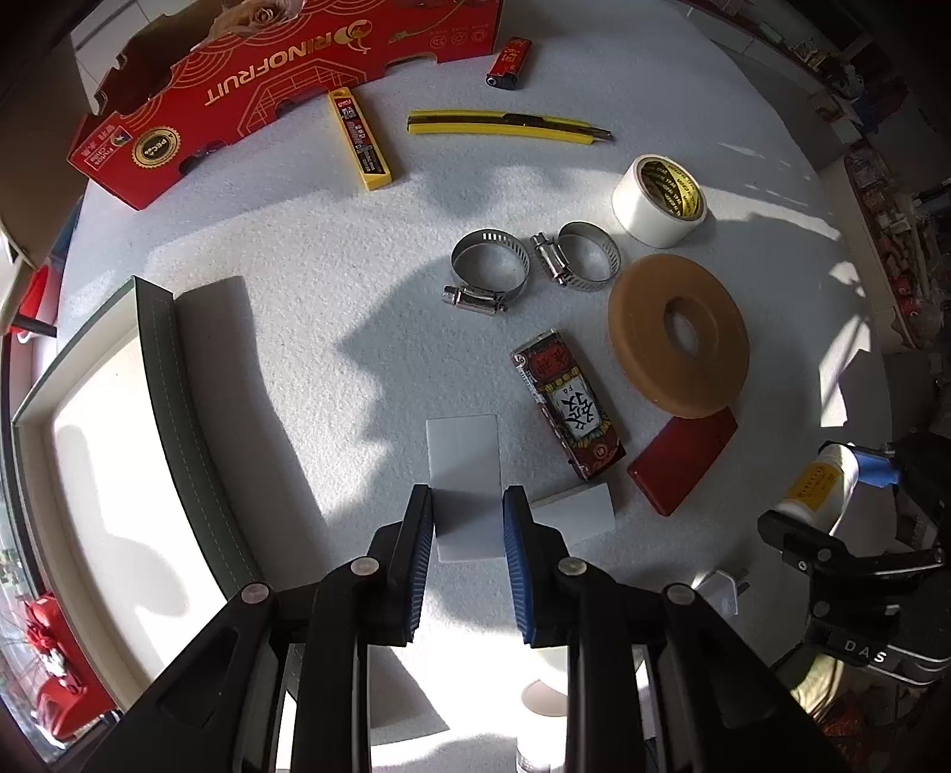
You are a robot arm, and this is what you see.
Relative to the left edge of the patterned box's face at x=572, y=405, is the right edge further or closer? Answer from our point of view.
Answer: further
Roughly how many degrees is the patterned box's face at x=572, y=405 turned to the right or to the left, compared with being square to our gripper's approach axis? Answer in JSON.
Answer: {"direction": "right", "degrees": 2}
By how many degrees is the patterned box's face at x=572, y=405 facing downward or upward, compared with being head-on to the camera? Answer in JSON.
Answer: {"direction": "up", "degrees": 3}
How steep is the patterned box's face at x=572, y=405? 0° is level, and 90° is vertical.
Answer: 1°
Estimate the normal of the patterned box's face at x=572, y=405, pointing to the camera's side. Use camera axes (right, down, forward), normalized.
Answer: [0.08, -0.10, -0.99]
